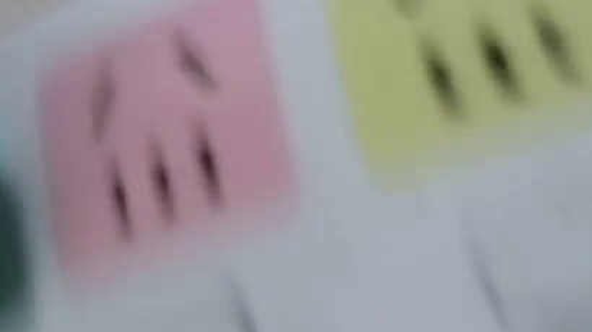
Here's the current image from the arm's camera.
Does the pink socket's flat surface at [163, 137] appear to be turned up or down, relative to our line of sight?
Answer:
up
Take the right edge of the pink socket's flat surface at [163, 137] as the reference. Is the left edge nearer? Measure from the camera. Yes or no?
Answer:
no
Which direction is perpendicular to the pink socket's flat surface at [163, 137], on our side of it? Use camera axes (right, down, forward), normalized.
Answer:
[-0.37, -0.27, -0.89]
